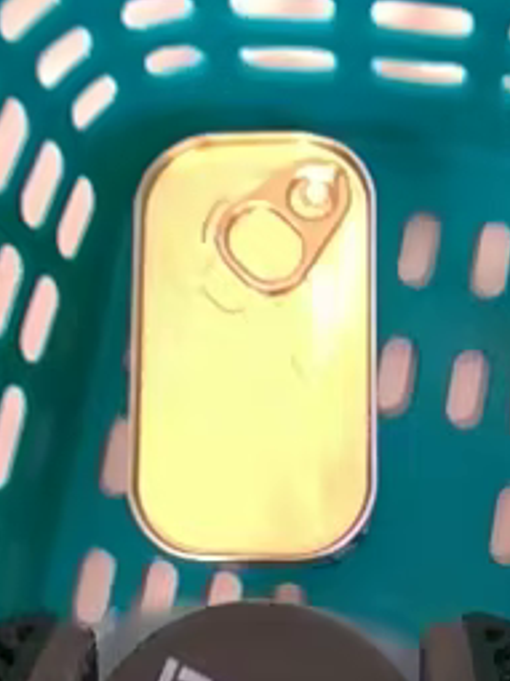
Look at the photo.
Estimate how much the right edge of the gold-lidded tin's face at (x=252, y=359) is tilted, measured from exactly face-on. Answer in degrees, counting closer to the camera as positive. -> 7
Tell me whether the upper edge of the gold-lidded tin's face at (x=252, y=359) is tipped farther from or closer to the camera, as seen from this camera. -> farther
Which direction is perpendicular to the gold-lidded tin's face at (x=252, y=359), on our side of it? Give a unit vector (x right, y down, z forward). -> (-0.11, -0.32, -0.94)
